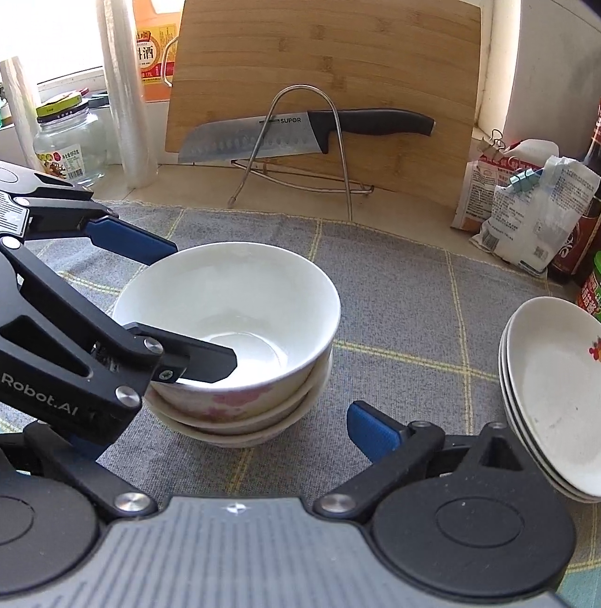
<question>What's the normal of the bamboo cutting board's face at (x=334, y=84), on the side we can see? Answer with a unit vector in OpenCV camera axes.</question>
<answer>x=-0.23, y=0.35, z=-0.91</answer>
